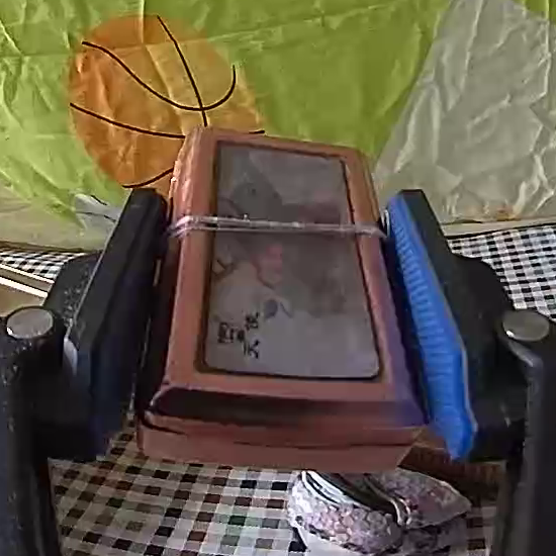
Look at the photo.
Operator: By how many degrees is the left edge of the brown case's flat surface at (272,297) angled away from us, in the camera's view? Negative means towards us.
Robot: -10
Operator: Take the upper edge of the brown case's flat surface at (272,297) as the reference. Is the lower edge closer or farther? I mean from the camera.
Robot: closer
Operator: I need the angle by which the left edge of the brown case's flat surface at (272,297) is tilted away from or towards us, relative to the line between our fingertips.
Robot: towards by 8 degrees
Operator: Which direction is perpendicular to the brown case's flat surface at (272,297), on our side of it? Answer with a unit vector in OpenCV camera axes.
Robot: x=0.14, y=-0.67, z=-0.73
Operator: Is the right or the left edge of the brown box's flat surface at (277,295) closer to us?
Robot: left
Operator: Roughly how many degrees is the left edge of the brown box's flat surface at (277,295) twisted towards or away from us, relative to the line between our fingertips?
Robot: towards by 8 degrees
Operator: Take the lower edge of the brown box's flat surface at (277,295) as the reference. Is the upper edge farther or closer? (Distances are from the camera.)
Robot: farther
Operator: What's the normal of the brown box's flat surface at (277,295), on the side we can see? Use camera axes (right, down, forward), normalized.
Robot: x=0.14, y=-0.67, z=-0.73
